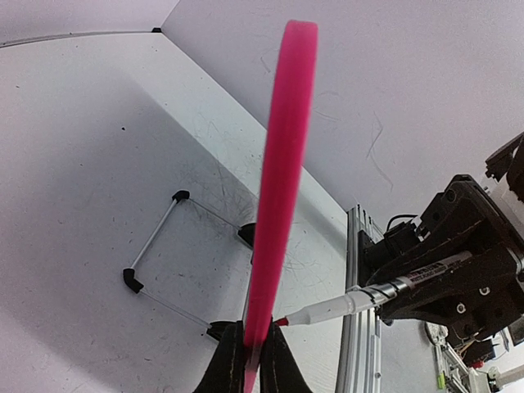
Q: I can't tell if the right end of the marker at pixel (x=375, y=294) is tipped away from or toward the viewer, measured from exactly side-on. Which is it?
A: Away.
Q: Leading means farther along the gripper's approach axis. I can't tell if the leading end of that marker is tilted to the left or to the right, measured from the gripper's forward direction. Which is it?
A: Right.
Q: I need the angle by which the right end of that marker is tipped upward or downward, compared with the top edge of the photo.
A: Up by 21 deg.
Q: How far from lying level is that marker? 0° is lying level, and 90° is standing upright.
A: 33 deg.
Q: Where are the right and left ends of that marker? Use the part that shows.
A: (x=471, y=252) and (x=276, y=325)
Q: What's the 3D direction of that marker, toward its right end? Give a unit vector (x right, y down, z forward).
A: [0.95, -0.12, 0.28]
